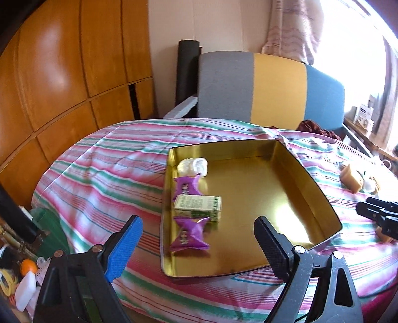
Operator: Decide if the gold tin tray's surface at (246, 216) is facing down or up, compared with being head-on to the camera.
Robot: up
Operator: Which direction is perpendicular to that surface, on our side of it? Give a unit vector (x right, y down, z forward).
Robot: [-0.04, -0.80, -0.60]
